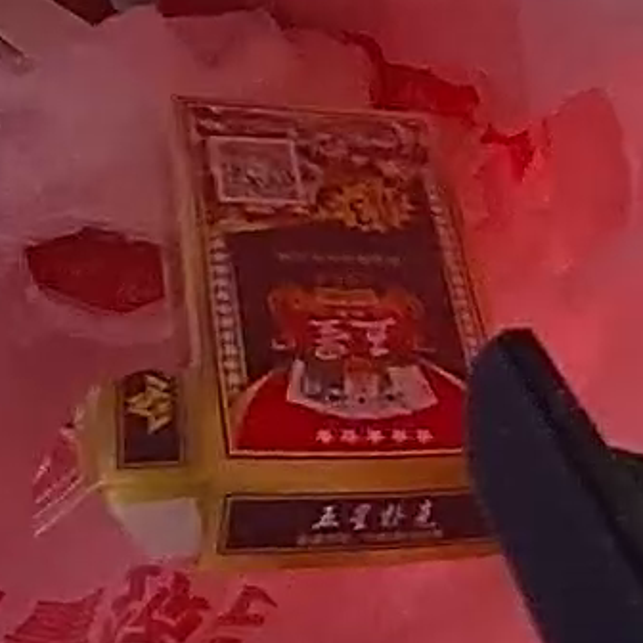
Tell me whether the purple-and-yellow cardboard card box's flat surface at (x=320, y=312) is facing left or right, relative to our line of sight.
Right.
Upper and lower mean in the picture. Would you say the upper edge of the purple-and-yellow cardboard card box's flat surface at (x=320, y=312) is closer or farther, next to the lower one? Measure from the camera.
Farther.
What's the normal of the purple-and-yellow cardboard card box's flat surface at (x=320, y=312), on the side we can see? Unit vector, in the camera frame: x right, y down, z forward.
(0.25, -0.53, -0.81)
